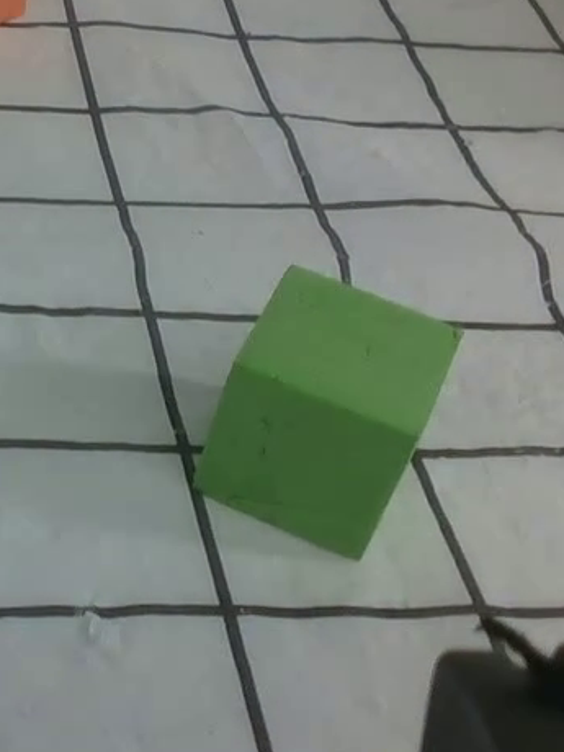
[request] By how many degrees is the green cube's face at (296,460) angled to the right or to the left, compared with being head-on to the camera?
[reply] 21 degrees left.
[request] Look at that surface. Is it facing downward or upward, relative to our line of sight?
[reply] Down.
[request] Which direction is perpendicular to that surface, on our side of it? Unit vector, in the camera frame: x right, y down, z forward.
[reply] [-0.30, 0.53, -0.79]
